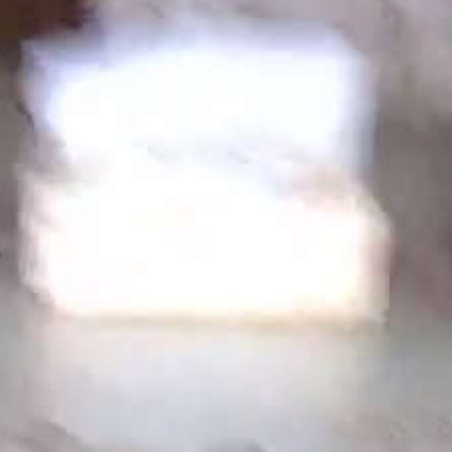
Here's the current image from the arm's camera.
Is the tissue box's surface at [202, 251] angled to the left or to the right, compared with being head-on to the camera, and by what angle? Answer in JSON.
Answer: {"direction": "right", "degrees": 5}
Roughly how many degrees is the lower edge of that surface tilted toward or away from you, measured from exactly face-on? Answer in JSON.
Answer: {"direction": "away", "degrees": 25}
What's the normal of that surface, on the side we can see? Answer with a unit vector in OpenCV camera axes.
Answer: (0.09, 0.40, -0.91)
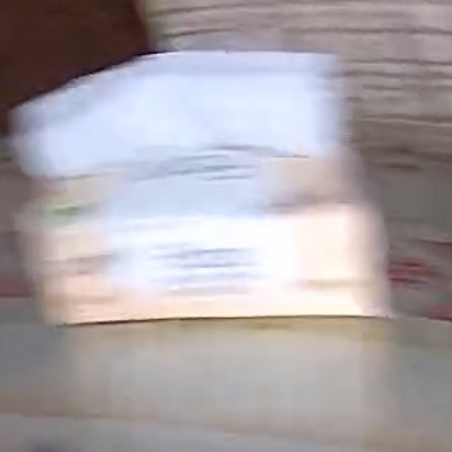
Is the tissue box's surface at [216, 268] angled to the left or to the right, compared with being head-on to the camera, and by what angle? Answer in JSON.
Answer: {"direction": "left", "degrees": 3}
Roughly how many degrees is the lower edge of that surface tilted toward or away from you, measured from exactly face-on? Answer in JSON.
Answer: {"direction": "away", "degrees": 25}
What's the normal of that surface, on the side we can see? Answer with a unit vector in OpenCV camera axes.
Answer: (-0.02, 0.37, -0.93)
